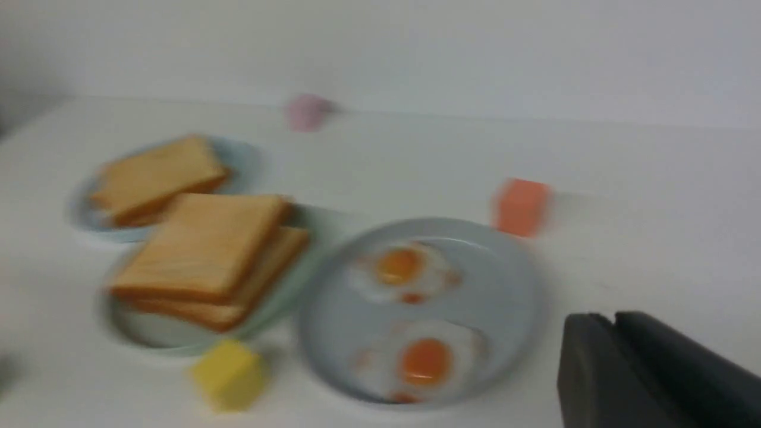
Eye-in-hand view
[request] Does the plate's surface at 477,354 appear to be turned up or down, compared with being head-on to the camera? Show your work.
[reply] Normal (right, down, forward): (-0.08, -0.79, -0.61)
Result: up
